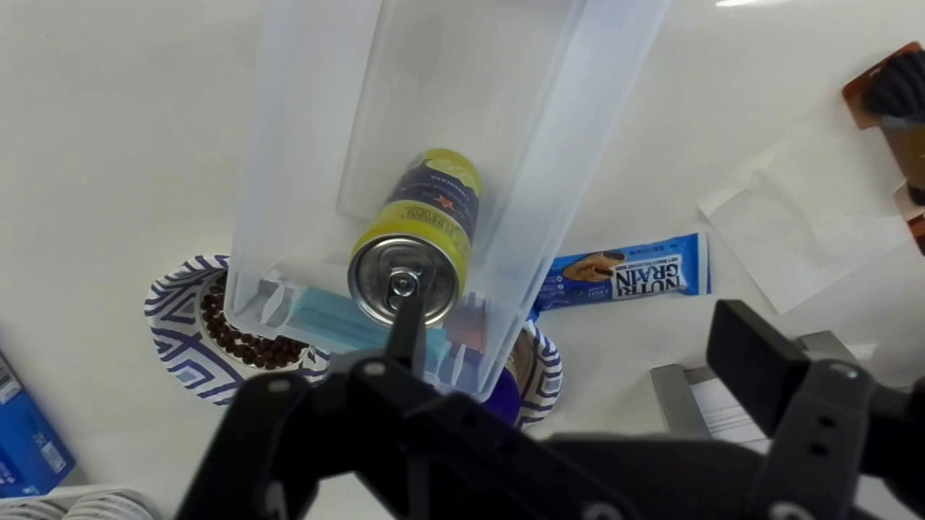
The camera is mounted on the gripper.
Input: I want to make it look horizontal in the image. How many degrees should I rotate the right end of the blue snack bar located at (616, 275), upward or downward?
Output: Turn it 9° down
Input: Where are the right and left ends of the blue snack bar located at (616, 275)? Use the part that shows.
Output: (710, 260) and (530, 289)
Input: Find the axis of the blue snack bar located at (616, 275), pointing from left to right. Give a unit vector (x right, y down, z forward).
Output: [0.97, -0.17, -0.19]
